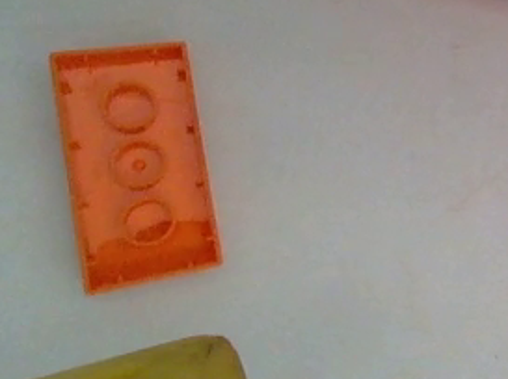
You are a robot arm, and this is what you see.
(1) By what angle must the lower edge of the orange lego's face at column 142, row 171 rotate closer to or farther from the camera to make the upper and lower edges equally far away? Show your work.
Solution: Normal (right, down, forward): (0.12, -0.09, -0.99)
Result: turn it 6 degrees farther from the camera
